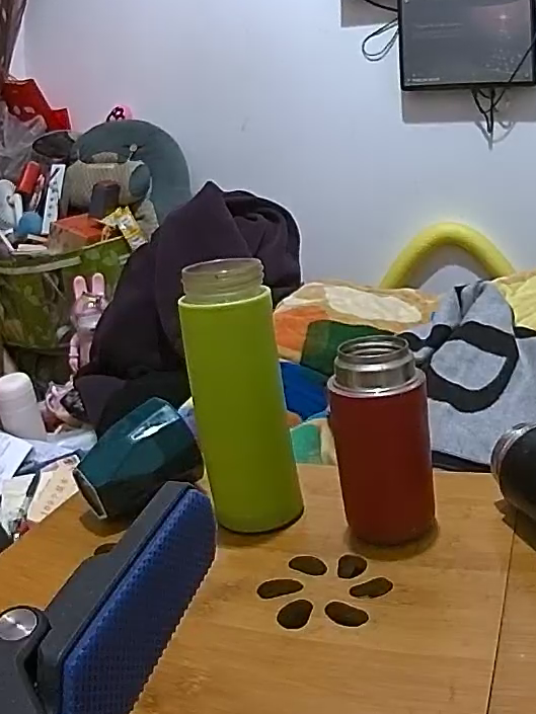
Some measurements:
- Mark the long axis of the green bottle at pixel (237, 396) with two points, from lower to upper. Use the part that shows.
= (264, 532) and (218, 260)
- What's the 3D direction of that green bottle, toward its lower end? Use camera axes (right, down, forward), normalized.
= (0.13, 0.96, 0.27)
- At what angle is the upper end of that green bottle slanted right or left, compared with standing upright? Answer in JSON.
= {"direction": "left", "degrees": 1}
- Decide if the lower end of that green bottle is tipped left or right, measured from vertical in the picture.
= right
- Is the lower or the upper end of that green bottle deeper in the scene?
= the lower end
